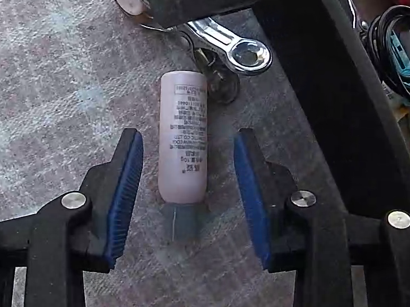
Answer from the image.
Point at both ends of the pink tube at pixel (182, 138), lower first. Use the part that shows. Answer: (181, 205) and (183, 70)
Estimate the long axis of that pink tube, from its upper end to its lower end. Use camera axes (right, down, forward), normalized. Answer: [-0.01, 1.00, 0.03]
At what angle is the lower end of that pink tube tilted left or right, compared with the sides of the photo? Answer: 1° left
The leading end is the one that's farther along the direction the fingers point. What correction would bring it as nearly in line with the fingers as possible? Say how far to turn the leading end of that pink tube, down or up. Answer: turn it 59° down
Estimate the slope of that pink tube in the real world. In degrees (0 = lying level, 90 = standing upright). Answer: 5°
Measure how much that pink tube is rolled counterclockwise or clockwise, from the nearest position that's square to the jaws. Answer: 1° clockwise
